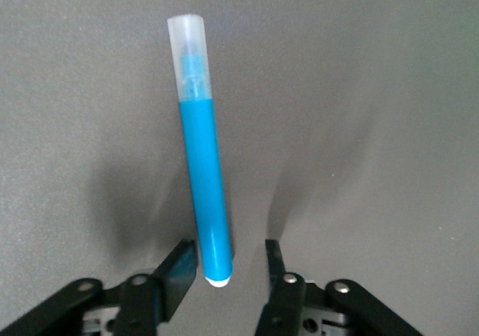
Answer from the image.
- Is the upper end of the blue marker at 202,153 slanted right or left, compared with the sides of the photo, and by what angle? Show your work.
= Ends: upper 184,15; lower 219,287
Result: 7° left
